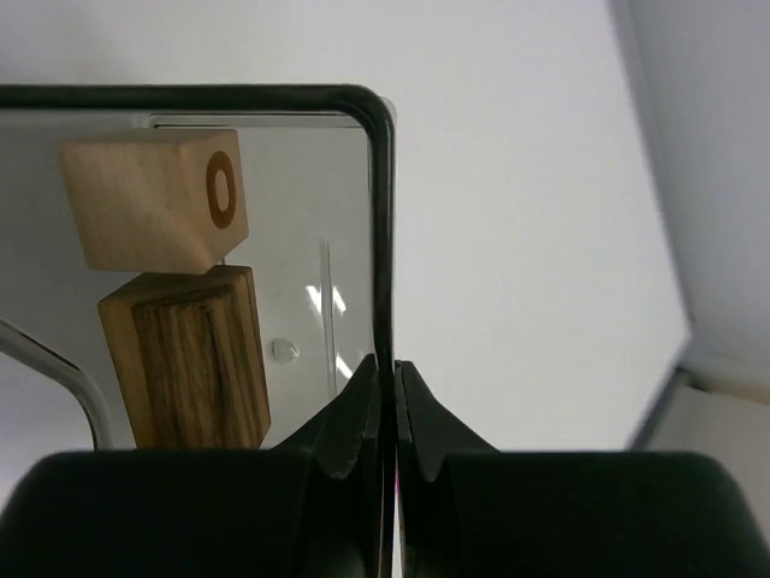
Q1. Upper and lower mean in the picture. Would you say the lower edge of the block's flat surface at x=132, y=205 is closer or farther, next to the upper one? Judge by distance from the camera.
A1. Farther

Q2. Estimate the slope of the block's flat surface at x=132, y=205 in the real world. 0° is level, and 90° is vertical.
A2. 42°

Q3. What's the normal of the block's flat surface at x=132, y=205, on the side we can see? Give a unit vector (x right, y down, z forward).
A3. (-0.06, 0.41, -0.91)

